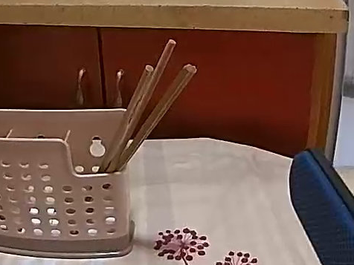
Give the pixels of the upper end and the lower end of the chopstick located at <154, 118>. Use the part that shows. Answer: <193, 65> and <114, 171>
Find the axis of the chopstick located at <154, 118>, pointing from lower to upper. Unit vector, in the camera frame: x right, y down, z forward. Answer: x=0.50, y=-0.64, z=-0.58
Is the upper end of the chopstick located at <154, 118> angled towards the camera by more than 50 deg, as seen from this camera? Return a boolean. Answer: False
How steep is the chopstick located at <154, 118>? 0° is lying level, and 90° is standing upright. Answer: 56 deg
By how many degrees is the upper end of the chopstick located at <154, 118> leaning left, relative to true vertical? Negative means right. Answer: -31
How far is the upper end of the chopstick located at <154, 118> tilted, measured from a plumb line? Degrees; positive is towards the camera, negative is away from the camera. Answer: 18
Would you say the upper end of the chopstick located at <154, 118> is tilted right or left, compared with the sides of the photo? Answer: Right
